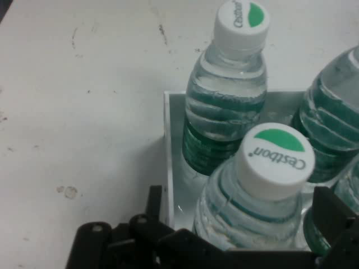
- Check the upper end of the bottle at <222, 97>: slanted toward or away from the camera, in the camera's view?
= toward
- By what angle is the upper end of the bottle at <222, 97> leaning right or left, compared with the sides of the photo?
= right by 19°
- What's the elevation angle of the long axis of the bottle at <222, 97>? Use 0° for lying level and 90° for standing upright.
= 78°
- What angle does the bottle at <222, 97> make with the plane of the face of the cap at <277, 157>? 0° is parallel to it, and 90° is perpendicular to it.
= 76°
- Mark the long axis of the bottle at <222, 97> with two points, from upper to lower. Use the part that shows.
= <255, 2> and <193, 184>
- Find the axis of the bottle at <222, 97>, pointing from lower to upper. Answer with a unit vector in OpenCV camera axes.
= (0.16, -0.67, -0.73)
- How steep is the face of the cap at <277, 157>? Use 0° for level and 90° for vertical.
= 3°
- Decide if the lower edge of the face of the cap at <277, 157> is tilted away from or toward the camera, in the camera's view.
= toward
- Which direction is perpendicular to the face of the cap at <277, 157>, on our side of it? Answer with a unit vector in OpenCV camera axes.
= (-0.02, -0.53, -0.85)
